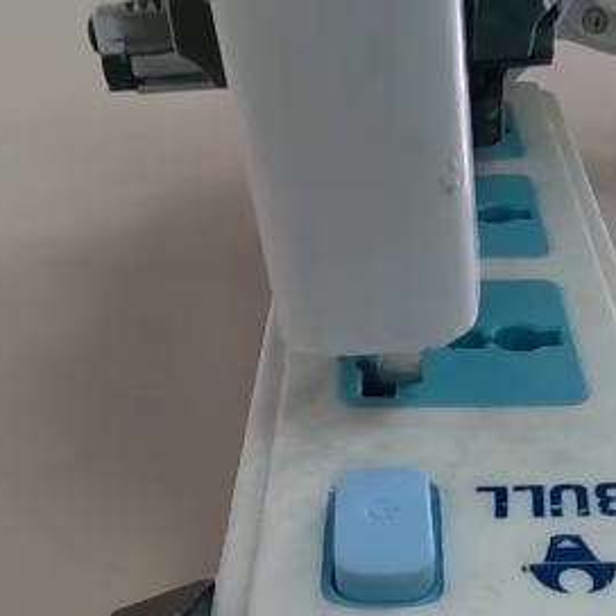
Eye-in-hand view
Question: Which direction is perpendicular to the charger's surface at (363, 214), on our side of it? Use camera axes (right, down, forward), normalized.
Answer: x=-0.01, y=0.59, z=-0.81

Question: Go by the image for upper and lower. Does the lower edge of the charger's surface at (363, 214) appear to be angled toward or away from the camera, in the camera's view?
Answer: away

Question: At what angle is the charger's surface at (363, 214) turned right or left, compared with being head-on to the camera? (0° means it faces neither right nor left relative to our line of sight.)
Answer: right by 2 degrees

